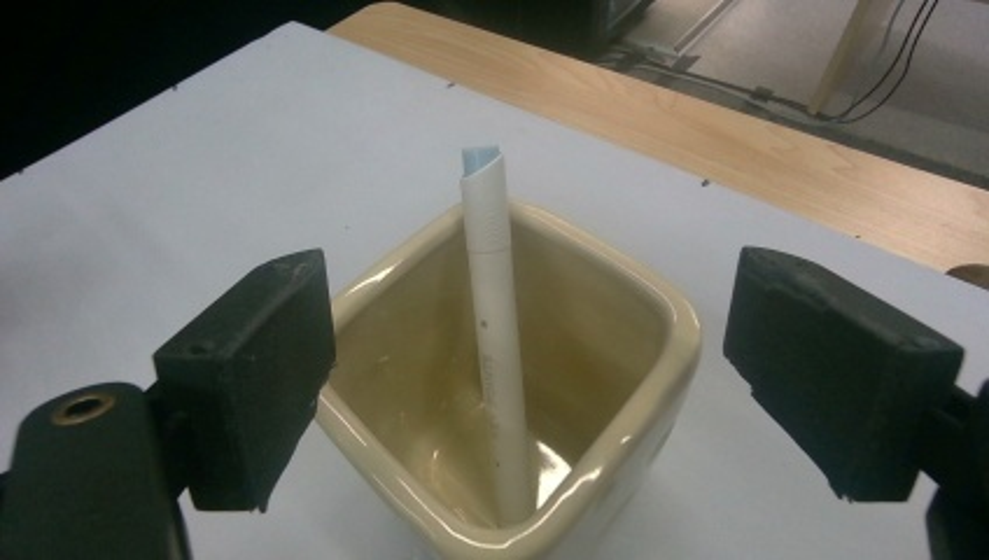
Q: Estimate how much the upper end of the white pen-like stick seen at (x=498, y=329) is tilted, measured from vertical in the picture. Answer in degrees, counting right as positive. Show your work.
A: Ends: upper (x=480, y=148); lower (x=516, y=523)
Result: -5
